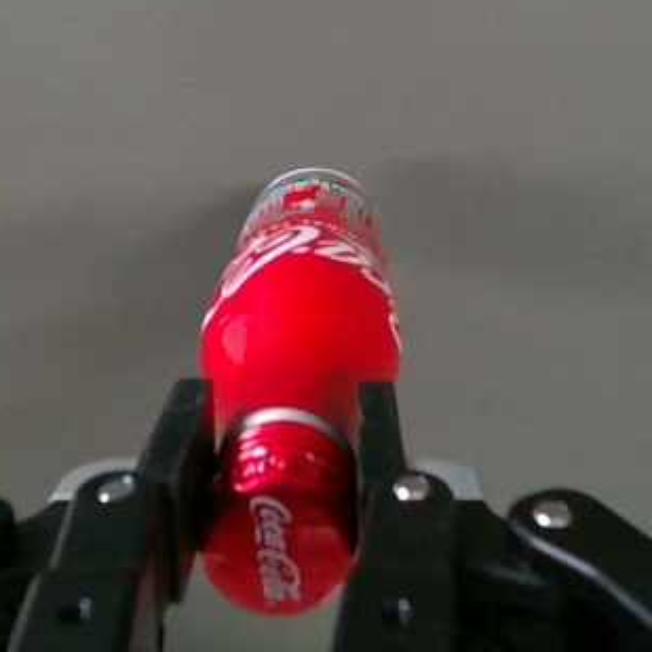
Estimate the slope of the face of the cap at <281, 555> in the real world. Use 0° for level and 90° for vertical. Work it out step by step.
Normal (right, down, forward): [-0.08, 0.46, -0.88]
Up: [0.02, 0.42, -0.91]
Result: 6 degrees
